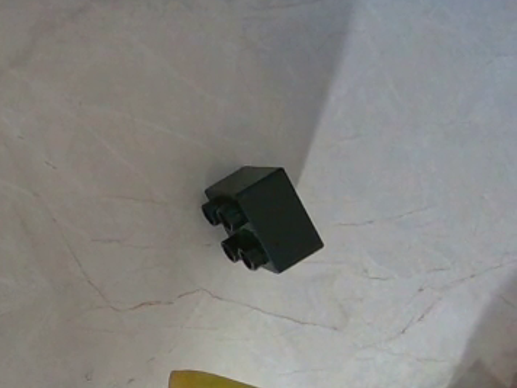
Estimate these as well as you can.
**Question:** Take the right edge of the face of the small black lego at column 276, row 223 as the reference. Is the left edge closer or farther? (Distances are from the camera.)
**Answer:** Closer

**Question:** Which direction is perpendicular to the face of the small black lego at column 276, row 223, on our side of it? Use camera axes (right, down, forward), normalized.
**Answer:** x=0.39, y=0.05, z=-0.92

